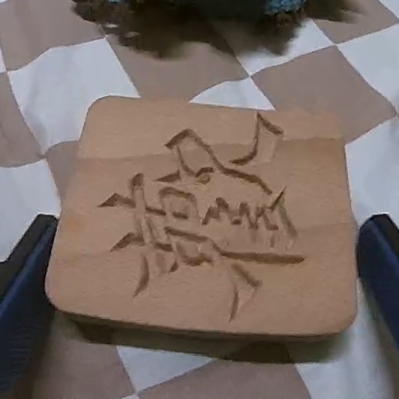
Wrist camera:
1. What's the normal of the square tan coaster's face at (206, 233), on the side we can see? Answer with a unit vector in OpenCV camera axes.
[0.04, -0.39, -0.92]
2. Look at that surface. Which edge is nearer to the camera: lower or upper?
lower
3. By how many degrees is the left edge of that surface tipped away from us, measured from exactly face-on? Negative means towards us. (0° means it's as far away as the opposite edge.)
-3
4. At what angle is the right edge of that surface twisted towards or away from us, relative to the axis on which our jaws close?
away by 2 deg
